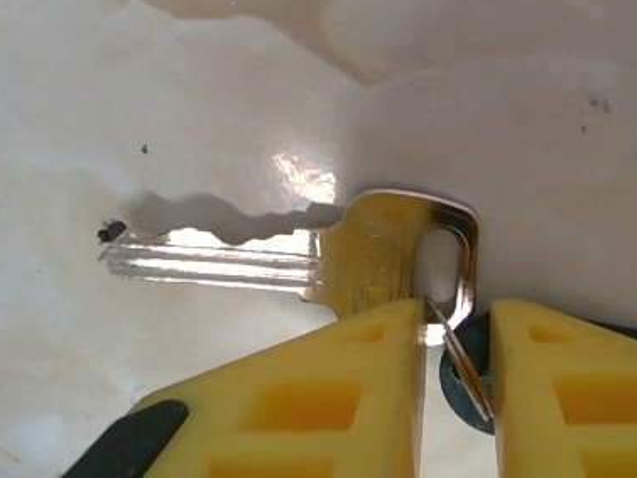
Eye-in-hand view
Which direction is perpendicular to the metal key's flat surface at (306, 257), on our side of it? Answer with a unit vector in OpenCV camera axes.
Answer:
x=-0.29, y=0.49, z=-0.82
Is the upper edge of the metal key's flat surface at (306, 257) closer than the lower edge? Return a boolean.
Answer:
True
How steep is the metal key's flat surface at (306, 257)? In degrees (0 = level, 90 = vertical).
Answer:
1 degree
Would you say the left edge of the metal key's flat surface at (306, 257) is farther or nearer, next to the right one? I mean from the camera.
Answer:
Farther
